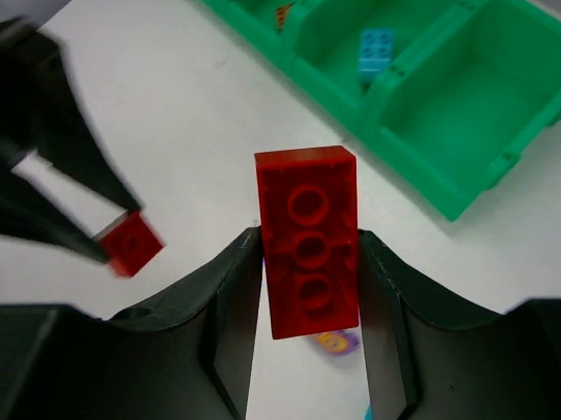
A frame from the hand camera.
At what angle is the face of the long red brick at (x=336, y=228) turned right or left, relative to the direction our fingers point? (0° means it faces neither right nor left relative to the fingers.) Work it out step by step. Normal (right, down, forward): x=0.02, y=0.31, z=-0.95
Fingers: x=0.05, y=-0.80, z=0.60
Result: right by 7 deg
